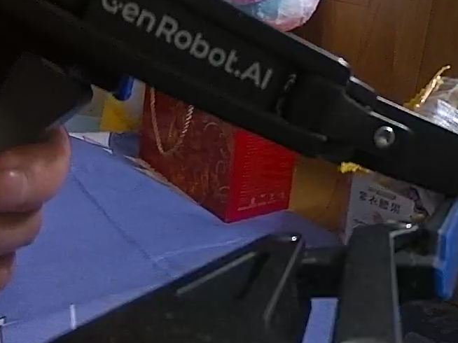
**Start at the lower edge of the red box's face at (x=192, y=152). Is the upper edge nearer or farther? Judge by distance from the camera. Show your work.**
Normal (right, down, forward): x=-0.77, y=0.16, z=-0.62
Result: Nearer

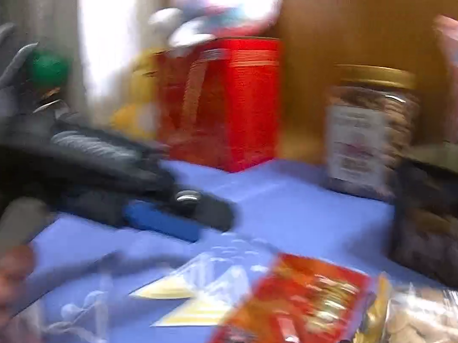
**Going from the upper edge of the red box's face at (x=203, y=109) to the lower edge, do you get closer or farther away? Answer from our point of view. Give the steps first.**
Normal (right, down, forward): x=-0.70, y=0.27, z=-0.66
Result: Farther away

